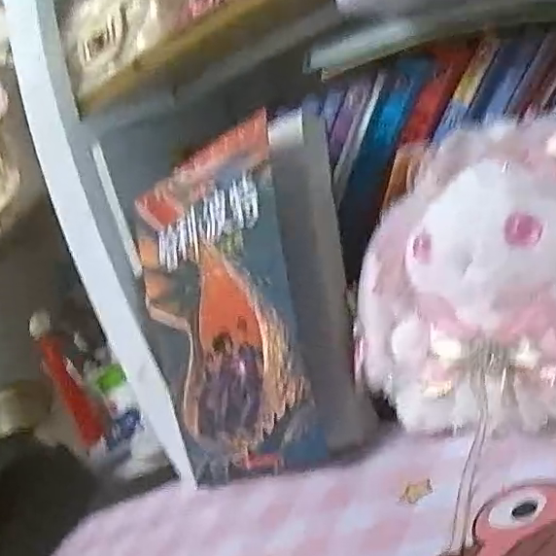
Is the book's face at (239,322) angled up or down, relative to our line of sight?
down
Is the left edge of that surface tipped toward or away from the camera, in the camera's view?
away from the camera
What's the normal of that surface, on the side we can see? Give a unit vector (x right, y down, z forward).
(-0.74, 0.15, -0.66)
